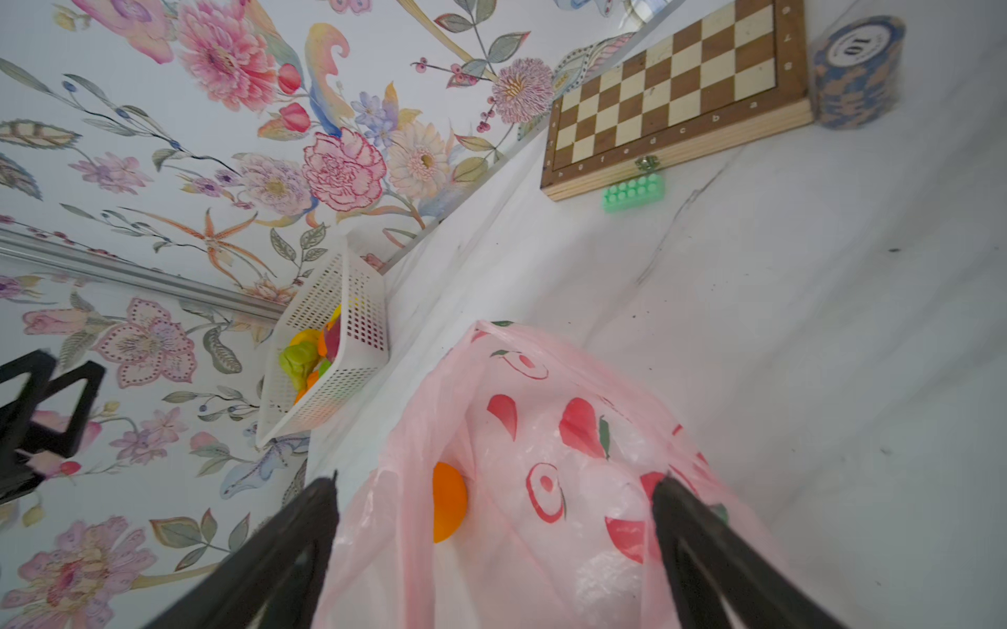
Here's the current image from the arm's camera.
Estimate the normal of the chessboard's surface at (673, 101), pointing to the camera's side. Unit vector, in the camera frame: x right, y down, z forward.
x=-0.66, y=-0.26, z=-0.70
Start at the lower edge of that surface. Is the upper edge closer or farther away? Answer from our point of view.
farther away
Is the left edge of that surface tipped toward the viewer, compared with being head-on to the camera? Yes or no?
no
